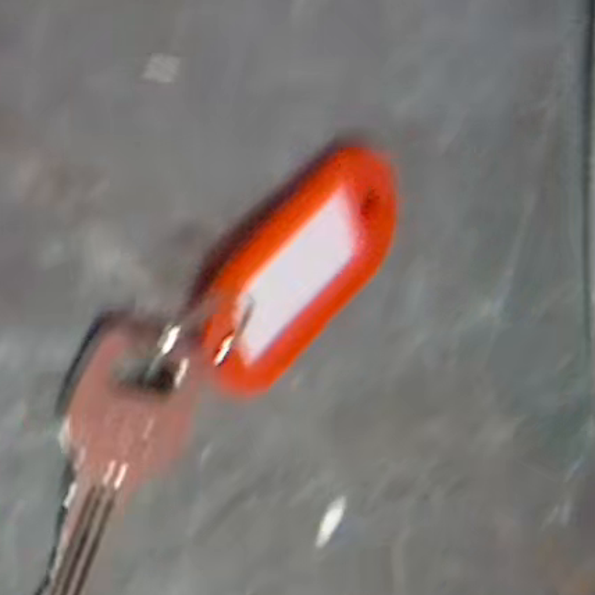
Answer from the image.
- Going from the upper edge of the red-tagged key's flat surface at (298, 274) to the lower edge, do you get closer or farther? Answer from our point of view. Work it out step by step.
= Normal (right, down, forward): (0.86, 0.21, -0.47)
Result: Farther
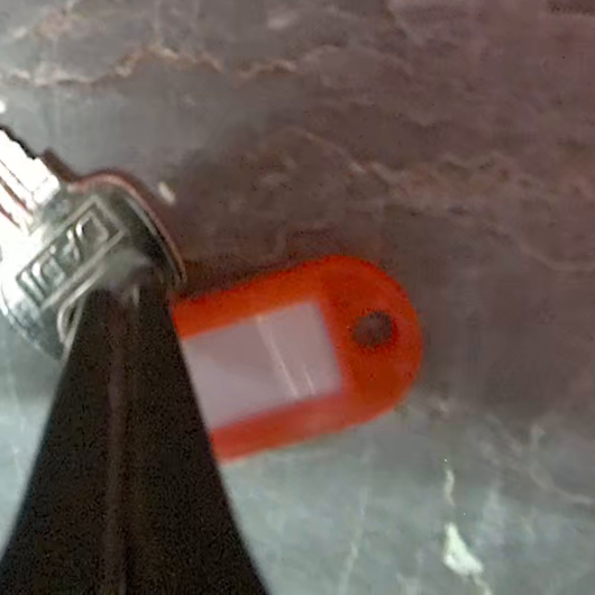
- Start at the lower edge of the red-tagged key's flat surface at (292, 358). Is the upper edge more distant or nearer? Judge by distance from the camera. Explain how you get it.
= Normal (right, down, forward): (0.13, 0.48, -0.87)
Result: Nearer
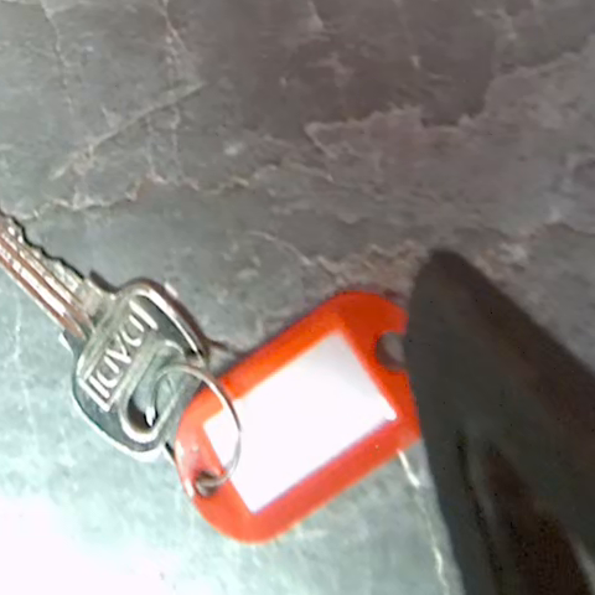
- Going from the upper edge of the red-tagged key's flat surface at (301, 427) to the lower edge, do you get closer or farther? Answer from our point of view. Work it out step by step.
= Normal (right, down, forward): (-0.05, 0.14, -0.99)
Result: Farther
